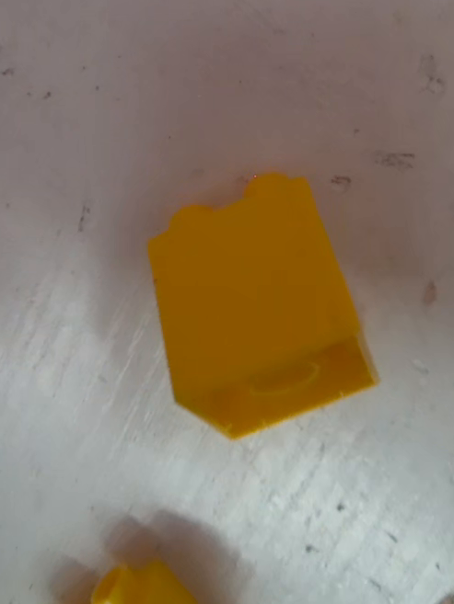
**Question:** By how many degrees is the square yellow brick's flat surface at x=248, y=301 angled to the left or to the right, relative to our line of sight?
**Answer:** 15° left

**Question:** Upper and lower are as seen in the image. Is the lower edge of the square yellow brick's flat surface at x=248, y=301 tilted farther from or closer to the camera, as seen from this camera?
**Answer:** closer

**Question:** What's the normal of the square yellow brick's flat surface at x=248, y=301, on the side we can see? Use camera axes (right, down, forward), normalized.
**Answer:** (-0.27, -0.29, -0.92)

